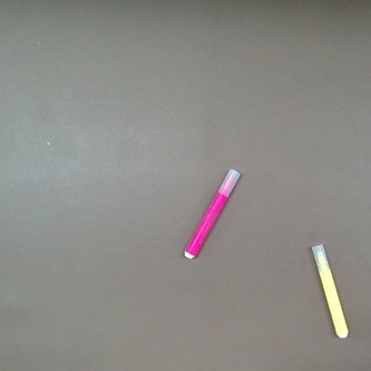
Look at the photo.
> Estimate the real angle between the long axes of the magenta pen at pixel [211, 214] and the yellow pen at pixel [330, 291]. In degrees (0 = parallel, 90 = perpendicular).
47 degrees
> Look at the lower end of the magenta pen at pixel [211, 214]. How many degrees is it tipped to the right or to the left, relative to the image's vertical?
29 degrees left
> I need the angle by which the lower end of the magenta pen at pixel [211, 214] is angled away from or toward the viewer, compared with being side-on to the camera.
0 degrees
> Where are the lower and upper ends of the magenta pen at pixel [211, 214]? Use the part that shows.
[187, 257] and [236, 170]
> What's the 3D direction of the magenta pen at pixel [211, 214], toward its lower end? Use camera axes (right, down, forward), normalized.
[-0.49, 0.87, -0.03]
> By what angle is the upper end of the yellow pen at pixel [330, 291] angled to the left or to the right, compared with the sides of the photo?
16 degrees left
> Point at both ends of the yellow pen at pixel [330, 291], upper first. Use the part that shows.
[317, 245] and [344, 338]
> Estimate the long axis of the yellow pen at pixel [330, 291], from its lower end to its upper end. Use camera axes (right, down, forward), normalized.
[-0.29, -0.95, 0.12]
